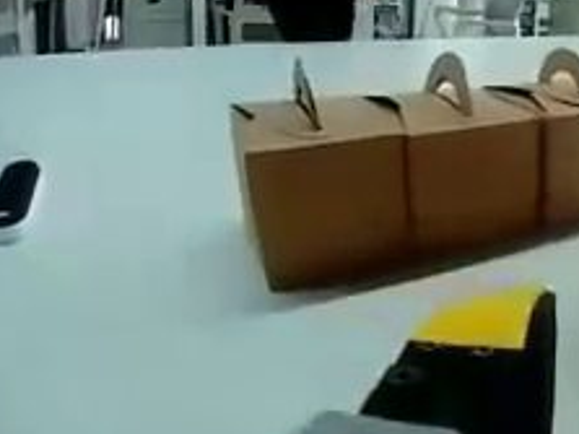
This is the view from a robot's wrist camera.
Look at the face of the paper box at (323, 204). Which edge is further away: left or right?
the right edge
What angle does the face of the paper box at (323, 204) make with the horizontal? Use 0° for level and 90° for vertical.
89 degrees
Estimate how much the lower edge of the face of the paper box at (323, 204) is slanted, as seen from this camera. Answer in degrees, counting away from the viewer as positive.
24
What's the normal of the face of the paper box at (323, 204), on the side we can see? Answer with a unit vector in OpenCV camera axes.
x=0.18, y=0.41, z=-0.89
